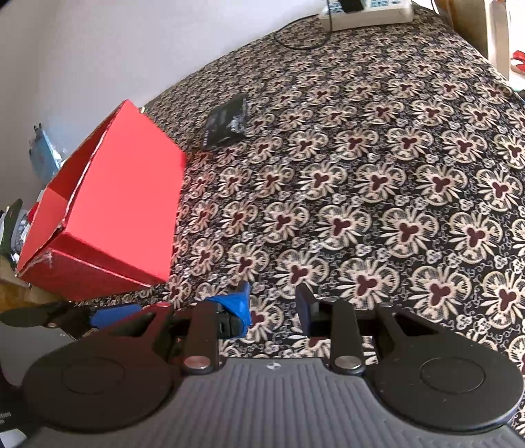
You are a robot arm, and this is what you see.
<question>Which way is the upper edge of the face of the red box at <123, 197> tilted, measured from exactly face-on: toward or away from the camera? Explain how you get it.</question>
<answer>Normal (right, down, forward): (0.89, -0.28, -0.37)
Result: away from the camera</answer>
